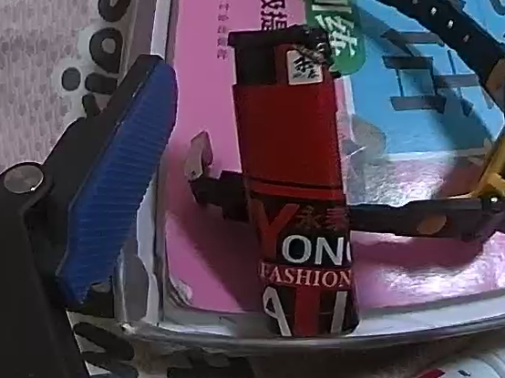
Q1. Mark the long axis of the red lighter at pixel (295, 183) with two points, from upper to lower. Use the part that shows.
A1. (280, 27) and (314, 336)

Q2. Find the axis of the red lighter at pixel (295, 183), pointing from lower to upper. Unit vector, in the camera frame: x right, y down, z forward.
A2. [-0.10, -0.95, -0.29]

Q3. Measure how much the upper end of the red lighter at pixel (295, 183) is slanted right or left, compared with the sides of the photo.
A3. left by 6°

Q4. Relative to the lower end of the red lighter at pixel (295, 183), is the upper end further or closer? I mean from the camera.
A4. closer

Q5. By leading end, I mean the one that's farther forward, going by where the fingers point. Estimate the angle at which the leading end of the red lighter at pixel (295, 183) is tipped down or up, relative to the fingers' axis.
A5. up by 65°

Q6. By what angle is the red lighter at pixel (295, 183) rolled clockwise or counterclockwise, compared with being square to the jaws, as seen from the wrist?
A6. counterclockwise by 6°

